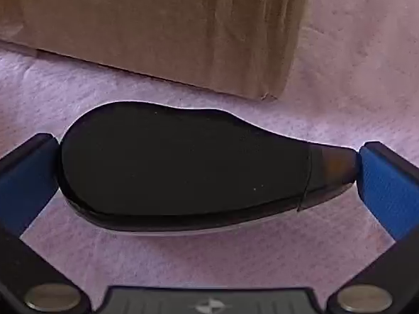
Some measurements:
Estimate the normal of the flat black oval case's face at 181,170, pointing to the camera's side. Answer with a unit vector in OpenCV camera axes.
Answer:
x=0.07, y=-0.49, z=-0.87
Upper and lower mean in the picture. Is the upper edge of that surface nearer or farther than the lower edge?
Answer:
farther
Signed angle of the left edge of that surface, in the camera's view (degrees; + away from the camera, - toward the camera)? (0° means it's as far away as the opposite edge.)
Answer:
-2
